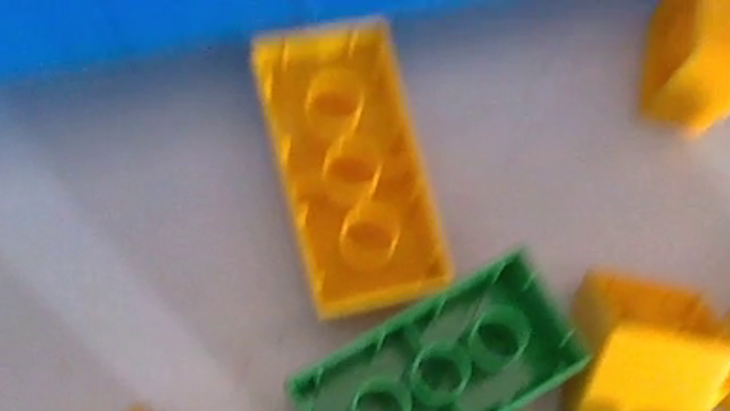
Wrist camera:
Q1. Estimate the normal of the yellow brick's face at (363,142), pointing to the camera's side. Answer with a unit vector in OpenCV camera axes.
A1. [0.06, -0.38, -0.92]

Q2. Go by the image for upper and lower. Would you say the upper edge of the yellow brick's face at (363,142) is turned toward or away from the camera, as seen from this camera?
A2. Away

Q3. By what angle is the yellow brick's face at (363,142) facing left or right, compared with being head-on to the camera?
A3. 4° right

